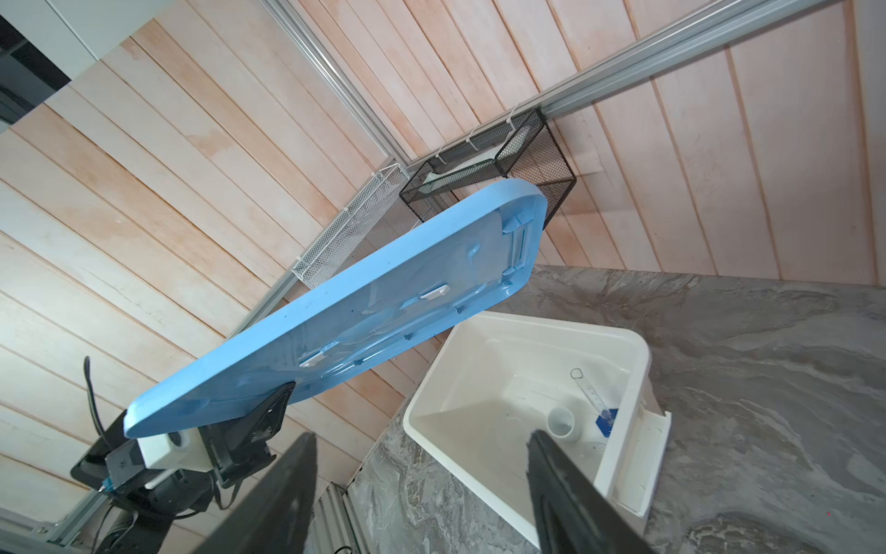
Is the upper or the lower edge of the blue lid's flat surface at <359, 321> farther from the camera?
lower

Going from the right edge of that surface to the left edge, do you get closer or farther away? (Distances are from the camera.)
closer

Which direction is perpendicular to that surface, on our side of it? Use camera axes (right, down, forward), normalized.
[0.43, 0.85, -0.32]

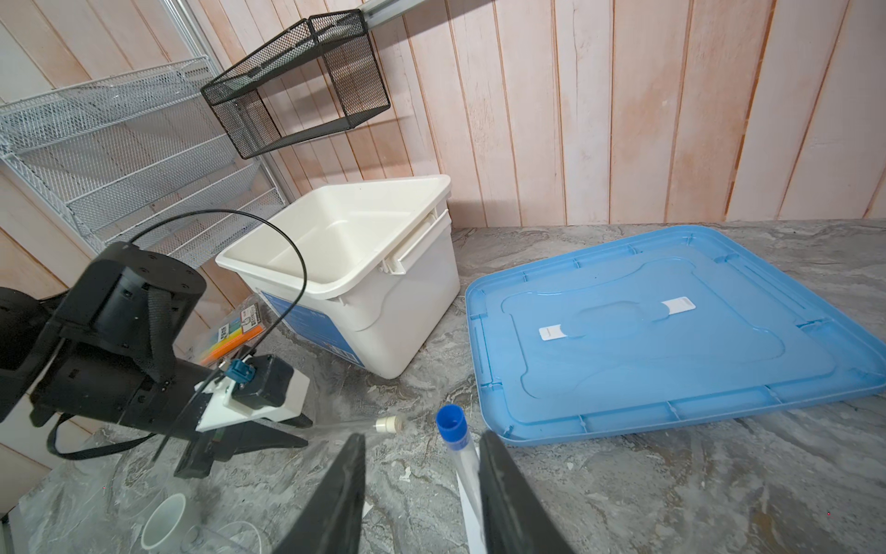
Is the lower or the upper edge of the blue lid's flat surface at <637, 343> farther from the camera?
upper

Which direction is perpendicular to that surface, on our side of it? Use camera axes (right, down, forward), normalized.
[-0.28, -0.77, -0.57]

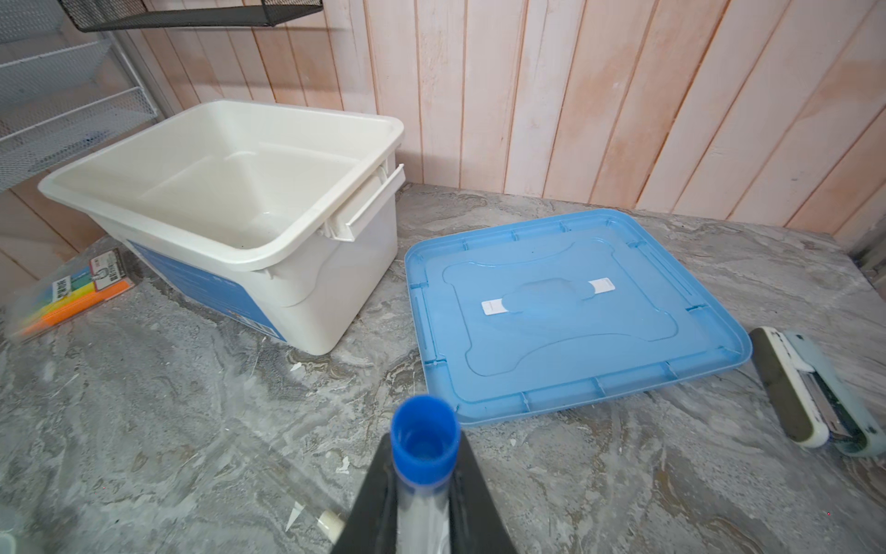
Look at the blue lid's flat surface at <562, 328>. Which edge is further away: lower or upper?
upper

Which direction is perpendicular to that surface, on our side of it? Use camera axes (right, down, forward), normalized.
[-0.03, -0.68, -0.73]

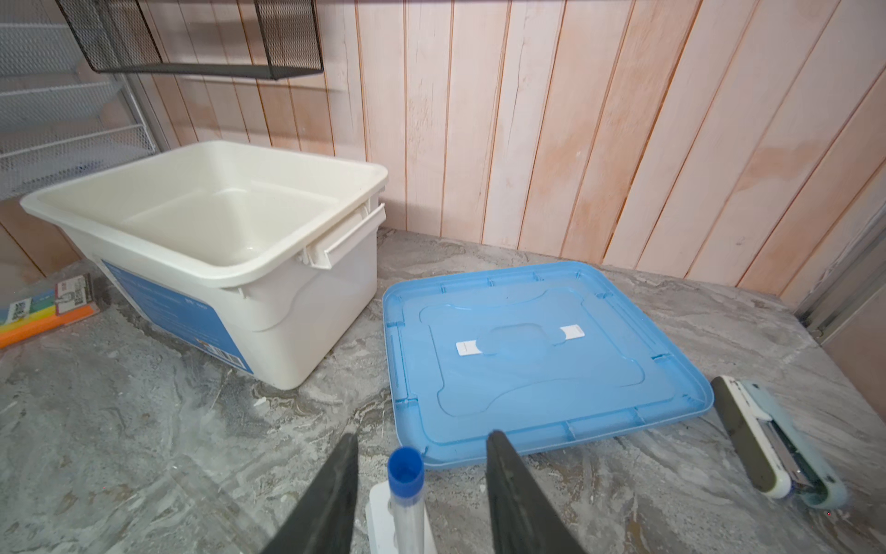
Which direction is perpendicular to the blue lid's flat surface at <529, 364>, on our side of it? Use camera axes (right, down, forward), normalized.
[0.03, -0.79, -0.61]

